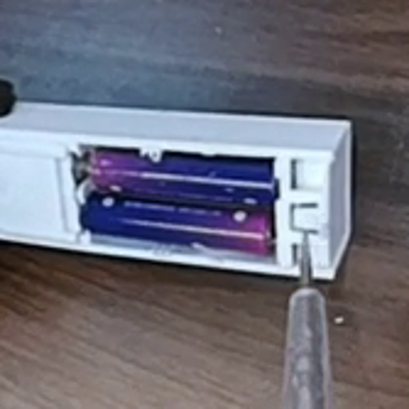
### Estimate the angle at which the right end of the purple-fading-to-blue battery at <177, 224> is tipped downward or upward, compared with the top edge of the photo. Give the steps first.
Ends: right <274, 233>; left <80, 213>
Result: 6 degrees down

